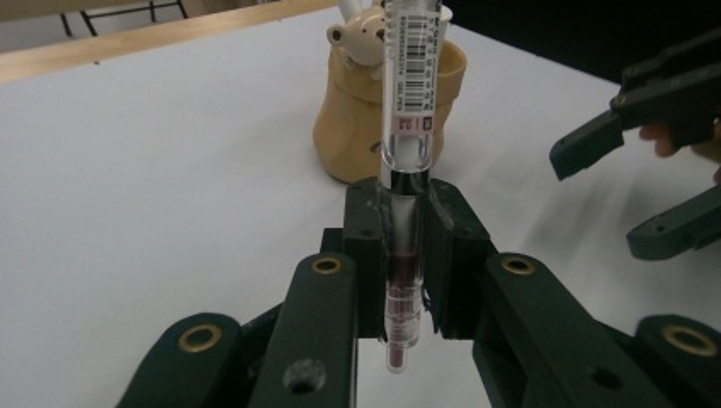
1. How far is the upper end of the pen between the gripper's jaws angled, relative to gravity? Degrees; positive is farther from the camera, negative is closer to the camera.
21
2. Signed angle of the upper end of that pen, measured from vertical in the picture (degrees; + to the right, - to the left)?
2
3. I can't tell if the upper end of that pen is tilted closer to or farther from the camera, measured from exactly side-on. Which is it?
closer to the camera
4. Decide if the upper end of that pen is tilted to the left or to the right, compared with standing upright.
to the left
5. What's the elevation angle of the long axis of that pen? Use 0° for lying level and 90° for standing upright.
65 deg
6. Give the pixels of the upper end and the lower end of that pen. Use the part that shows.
(412, 0) and (400, 372)
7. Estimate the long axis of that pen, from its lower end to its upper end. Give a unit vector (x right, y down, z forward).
x=-0.01, y=-0.94, z=-0.35
